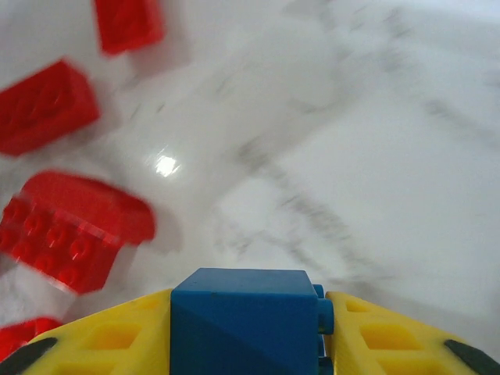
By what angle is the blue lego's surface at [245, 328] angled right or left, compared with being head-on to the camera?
left by 6 deg
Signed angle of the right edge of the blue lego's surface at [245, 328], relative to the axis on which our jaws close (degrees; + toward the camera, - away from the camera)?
4
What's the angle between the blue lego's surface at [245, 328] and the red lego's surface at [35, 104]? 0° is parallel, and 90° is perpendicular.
6 deg
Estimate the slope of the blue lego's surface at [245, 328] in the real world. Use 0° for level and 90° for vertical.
8 deg
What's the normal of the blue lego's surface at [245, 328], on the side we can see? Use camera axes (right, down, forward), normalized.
x=-0.09, y=-0.04, z=-1.00
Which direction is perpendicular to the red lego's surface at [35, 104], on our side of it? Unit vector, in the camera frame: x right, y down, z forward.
x=-0.19, y=-0.01, z=-0.98
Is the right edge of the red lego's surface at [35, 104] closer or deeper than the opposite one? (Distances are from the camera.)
closer
